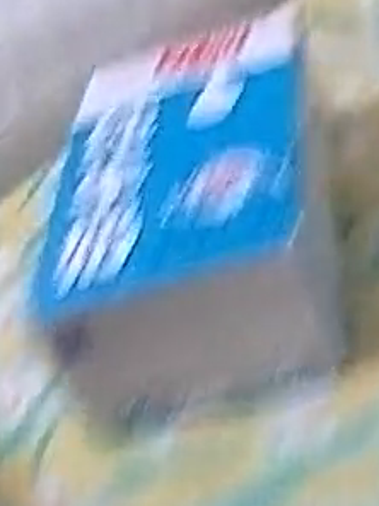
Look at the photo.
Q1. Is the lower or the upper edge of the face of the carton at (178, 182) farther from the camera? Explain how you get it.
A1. Normal (right, down, forward): (-0.37, -0.73, -0.58)
Result: the upper edge

